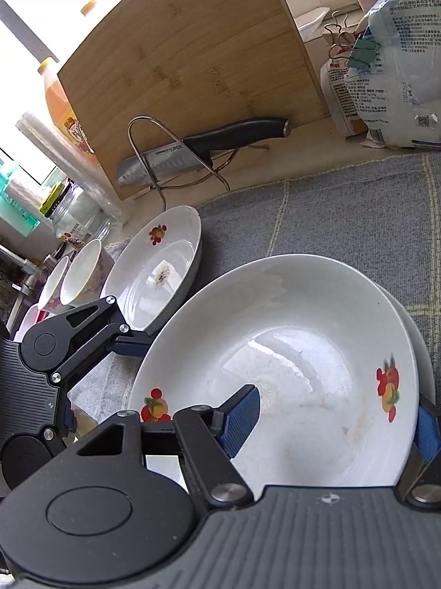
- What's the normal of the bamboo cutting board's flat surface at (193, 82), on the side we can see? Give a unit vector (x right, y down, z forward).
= [-0.51, 0.62, -0.60]
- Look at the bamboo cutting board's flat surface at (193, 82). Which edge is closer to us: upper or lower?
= the upper edge
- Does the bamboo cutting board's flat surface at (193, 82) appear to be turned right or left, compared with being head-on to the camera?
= left
